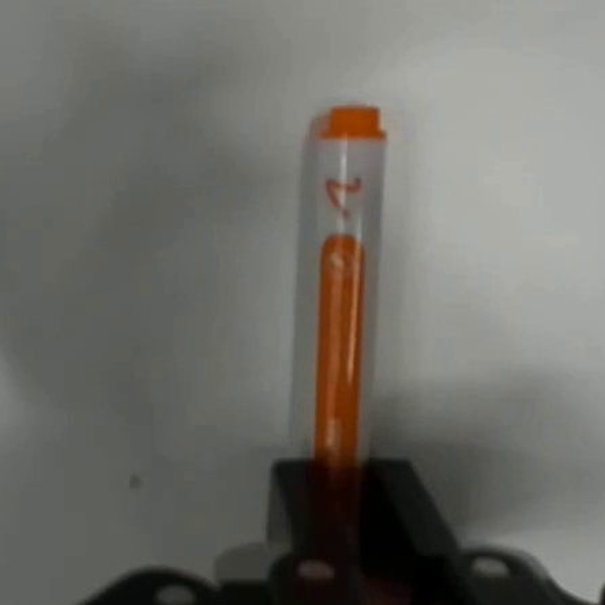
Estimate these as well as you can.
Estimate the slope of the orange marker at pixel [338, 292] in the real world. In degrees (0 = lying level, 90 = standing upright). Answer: 4 degrees
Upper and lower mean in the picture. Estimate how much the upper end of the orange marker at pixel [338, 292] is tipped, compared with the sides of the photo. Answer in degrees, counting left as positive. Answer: -3
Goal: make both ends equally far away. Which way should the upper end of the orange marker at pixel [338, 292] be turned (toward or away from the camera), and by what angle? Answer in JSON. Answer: {"turn": "none", "degrees": 0}
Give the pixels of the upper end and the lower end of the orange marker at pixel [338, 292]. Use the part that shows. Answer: [349, 106] and [327, 469]
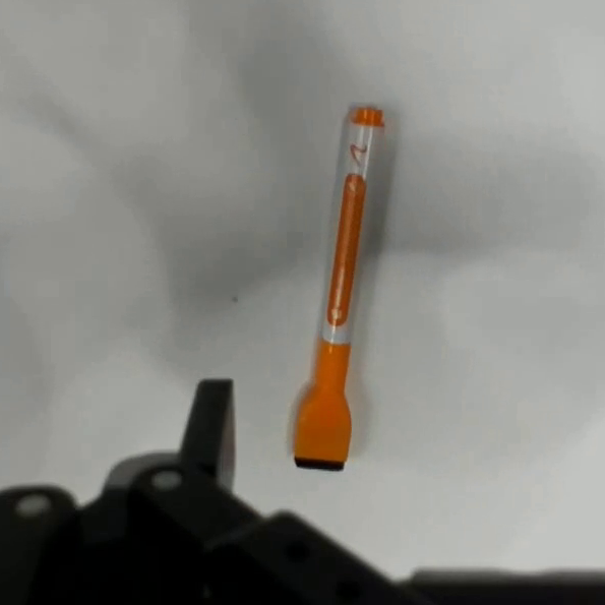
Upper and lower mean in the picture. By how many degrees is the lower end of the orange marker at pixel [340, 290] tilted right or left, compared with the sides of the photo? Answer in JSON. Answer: {"direction": "left", "degrees": 7}
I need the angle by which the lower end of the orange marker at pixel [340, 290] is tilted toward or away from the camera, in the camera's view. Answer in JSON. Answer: {"direction": "away", "degrees": 13}
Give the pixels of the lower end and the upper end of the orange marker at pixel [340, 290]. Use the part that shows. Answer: [318, 469] and [363, 106]
